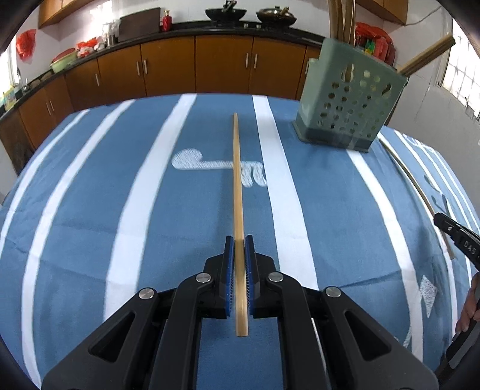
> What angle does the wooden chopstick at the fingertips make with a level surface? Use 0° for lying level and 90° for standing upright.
3°
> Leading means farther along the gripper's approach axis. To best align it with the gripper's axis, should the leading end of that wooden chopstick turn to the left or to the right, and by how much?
turn it to the right by 2°
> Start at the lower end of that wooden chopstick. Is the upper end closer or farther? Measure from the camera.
farther
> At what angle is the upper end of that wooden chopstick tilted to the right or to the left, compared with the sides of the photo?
to the left by 2°
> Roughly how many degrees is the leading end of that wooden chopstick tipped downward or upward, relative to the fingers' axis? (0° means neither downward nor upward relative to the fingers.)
upward by 33°
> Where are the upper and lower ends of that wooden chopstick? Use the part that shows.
(235, 112) and (242, 336)
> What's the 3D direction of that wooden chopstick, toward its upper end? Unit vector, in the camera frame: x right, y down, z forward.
x=-0.03, y=-0.75, z=0.66
